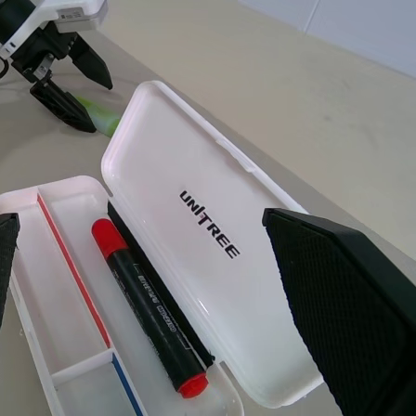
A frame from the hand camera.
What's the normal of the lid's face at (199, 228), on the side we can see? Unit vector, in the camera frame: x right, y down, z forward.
x=-0.60, y=0.02, z=-0.80
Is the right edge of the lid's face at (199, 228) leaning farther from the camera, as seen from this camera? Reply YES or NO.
NO
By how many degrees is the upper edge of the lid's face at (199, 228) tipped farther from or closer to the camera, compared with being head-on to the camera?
Closer to the camera by 4 degrees.
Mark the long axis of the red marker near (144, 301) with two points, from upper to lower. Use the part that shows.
(96, 221) and (200, 393)
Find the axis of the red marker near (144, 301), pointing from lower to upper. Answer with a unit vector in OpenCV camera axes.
x=-0.58, y=-0.67, z=0.46
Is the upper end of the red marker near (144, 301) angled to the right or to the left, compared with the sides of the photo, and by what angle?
To the left by 31 degrees.
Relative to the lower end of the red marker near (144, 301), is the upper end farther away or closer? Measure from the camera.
Farther away.
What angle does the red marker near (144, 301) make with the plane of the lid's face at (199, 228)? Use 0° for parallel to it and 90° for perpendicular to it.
2 degrees.
